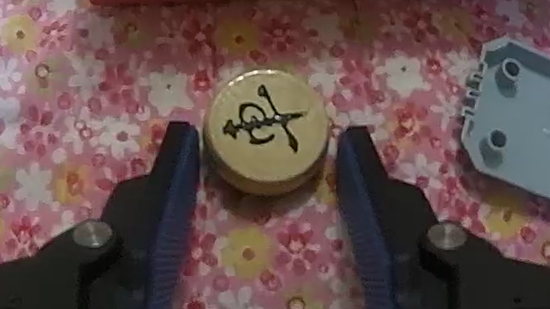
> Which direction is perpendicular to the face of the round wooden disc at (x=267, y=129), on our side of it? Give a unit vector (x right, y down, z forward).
x=0.04, y=-0.31, z=-0.95
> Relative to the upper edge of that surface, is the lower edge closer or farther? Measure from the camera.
closer
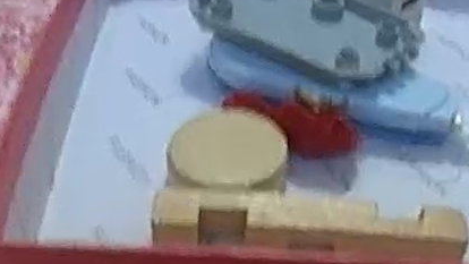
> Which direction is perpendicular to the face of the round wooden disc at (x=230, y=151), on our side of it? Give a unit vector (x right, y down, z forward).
x=0.02, y=-0.76, z=-0.65
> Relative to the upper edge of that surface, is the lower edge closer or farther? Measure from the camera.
closer
